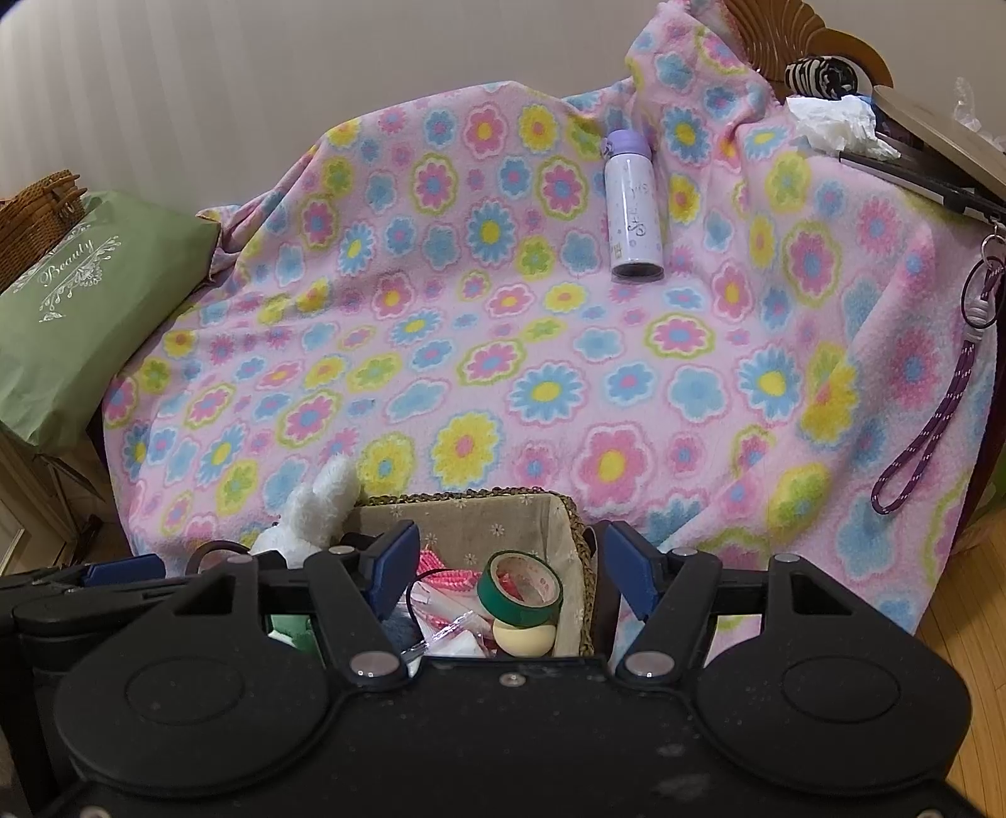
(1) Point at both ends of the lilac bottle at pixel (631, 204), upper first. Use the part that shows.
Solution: (624, 129) and (635, 280)
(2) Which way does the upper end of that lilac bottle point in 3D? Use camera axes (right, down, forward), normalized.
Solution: [0.02, -1.00, 0.05]
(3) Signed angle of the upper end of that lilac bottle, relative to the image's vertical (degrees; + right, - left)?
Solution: -5
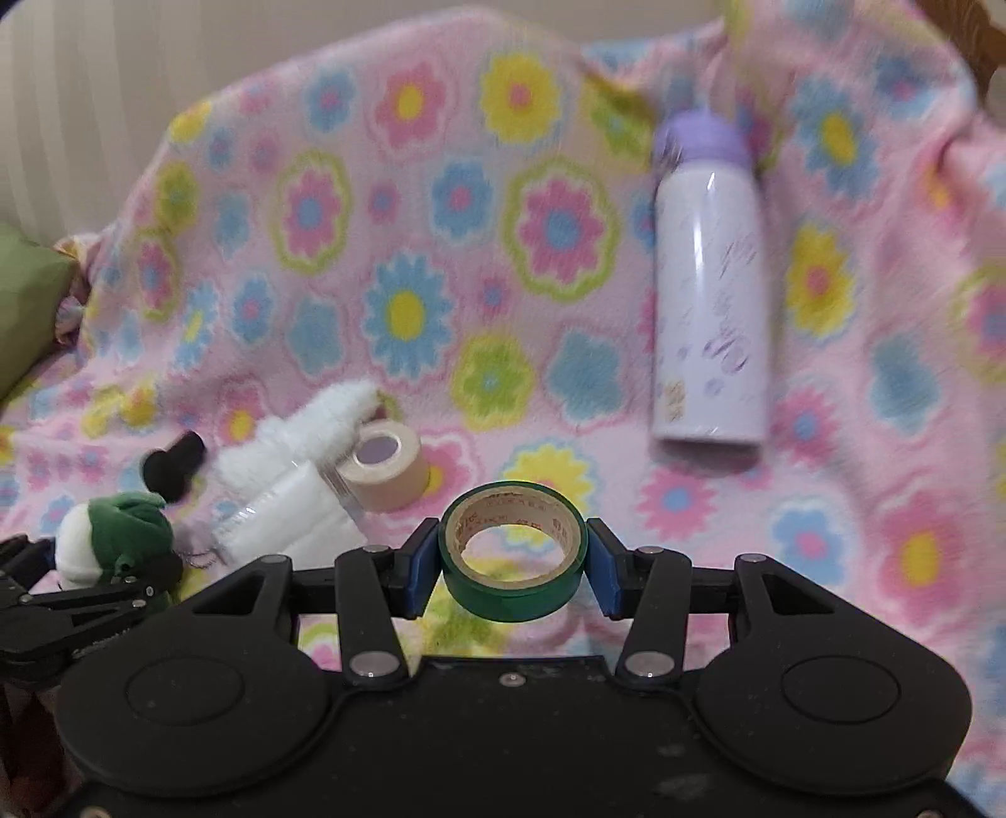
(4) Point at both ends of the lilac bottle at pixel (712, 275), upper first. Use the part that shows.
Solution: (702, 110) and (705, 442)
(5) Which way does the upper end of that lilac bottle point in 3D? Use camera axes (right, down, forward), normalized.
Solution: [0.12, -0.99, 0.08]
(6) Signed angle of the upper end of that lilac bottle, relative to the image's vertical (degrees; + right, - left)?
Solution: -1
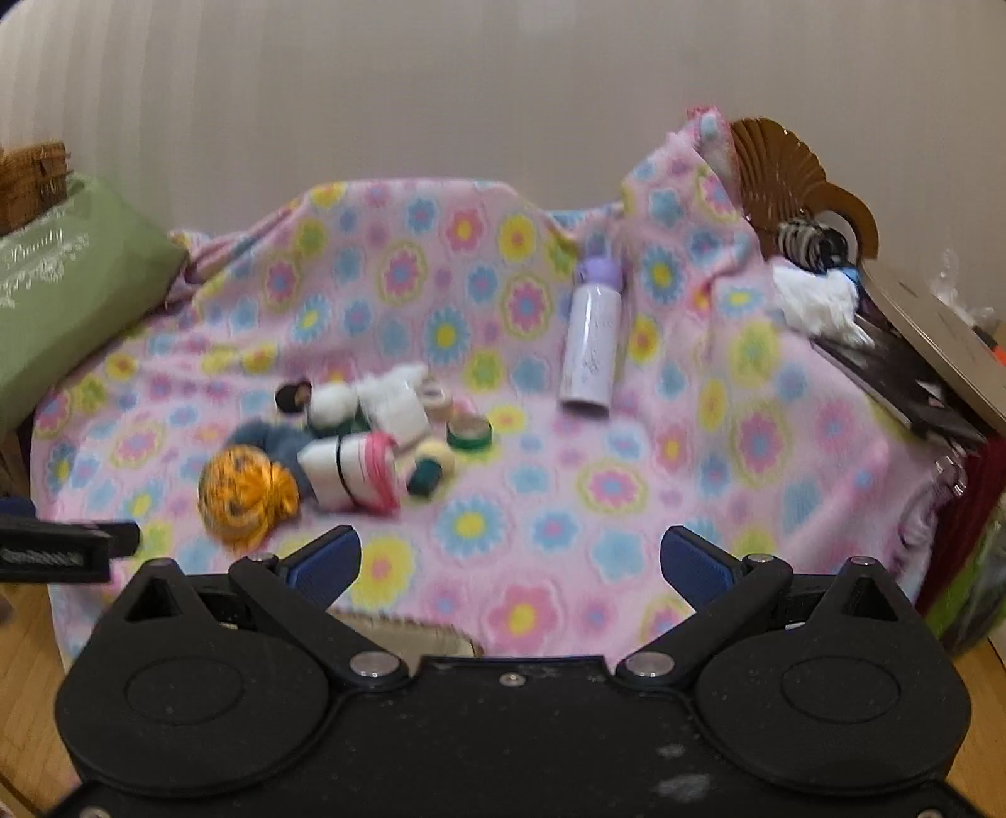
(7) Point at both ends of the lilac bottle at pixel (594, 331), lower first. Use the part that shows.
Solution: (583, 406) and (605, 256)
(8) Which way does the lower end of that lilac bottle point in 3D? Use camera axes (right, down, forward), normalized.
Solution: [-0.19, 0.96, -0.21]
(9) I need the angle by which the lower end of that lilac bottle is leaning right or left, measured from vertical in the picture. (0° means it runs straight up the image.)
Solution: left by 8°
